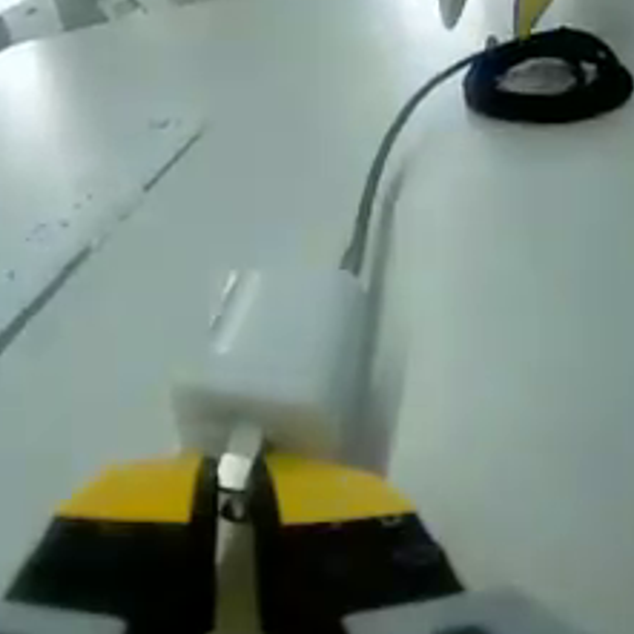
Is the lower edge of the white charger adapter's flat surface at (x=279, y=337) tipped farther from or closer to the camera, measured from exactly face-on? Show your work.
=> Normal (right, down, forward): [0.06, -0.71, -0.70]
Result: closer to the camera
